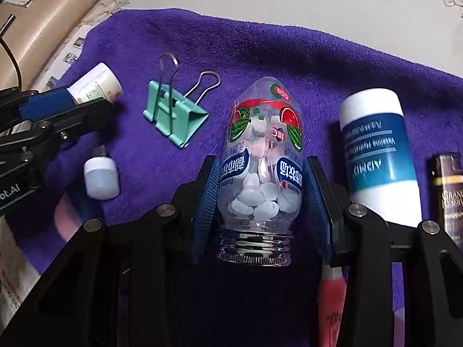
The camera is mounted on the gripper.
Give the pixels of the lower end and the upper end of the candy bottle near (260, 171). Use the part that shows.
(252, 264) and (268, 76)
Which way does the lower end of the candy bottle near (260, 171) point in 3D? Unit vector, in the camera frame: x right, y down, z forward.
[-0.12, 0.98, -0.15]
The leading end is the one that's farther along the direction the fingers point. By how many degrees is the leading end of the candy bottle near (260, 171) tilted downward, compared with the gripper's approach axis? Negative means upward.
-49
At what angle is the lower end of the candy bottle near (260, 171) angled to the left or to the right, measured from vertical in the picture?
left by 5°
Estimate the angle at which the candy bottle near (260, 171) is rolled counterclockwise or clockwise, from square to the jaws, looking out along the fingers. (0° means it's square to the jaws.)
CW by 6°
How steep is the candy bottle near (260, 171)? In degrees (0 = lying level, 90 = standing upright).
5°
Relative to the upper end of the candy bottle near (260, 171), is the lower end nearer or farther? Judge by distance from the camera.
nearer
